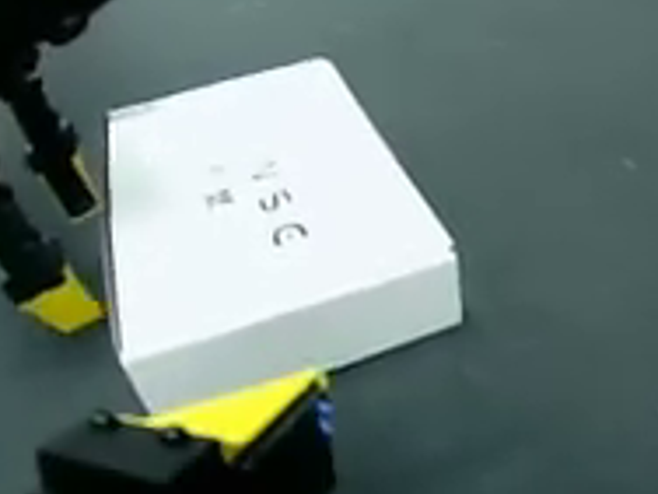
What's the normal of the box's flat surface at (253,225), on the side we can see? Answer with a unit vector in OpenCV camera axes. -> (-0.15, -0.76, -0.64)
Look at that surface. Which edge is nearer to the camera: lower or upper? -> lower
